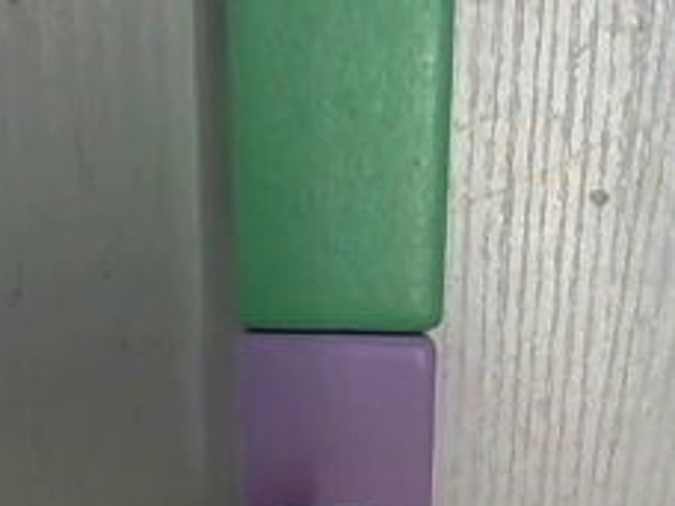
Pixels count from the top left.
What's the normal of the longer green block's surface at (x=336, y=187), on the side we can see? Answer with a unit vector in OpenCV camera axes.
x=0.02, y=0.08, z=-1.00
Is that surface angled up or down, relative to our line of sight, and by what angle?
2 deg down
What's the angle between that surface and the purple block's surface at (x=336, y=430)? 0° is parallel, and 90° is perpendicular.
2 deg
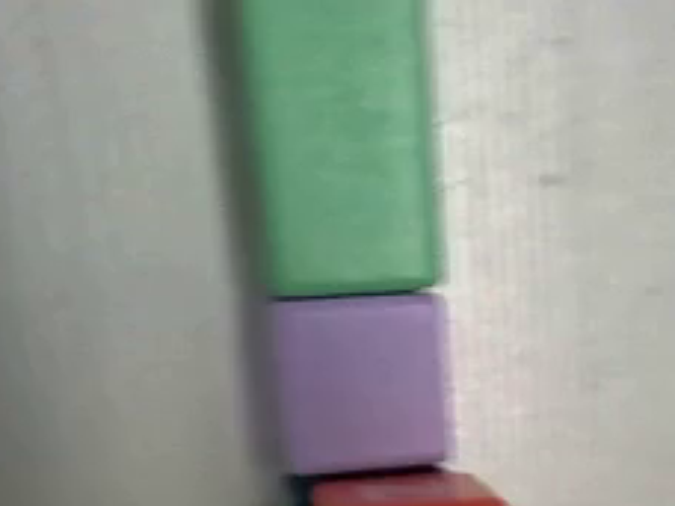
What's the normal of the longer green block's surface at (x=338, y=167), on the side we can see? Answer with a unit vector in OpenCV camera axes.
x=0.11, y=0.01, z=-0.99
